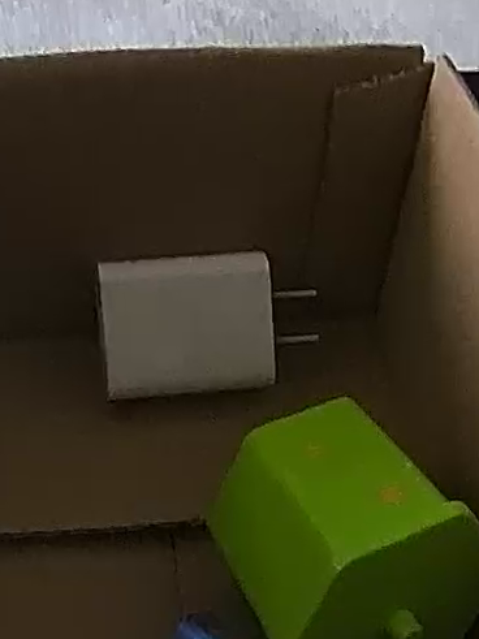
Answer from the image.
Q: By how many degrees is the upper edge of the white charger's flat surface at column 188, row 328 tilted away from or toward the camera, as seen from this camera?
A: toward by 5 degrees
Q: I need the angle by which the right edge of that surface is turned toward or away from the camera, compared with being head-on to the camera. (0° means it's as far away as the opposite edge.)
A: away by 7 degrees
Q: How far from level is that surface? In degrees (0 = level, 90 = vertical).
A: 49 degrees
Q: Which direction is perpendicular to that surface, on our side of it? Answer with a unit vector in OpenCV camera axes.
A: x=0.17, y=0.08, z=-0.98
